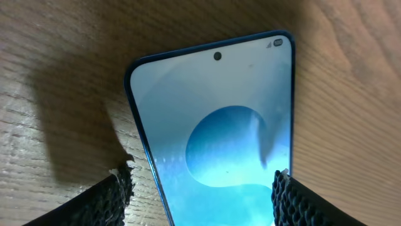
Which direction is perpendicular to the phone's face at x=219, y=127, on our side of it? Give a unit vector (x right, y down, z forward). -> (0.29, 0.34, -0.89)
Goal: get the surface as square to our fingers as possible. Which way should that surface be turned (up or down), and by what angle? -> turn it down by 5 degrees
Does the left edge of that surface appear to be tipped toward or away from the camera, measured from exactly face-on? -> toward the camera
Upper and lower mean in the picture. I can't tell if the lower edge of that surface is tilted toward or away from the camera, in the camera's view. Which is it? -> away from the camera
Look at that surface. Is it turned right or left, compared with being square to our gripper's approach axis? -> right
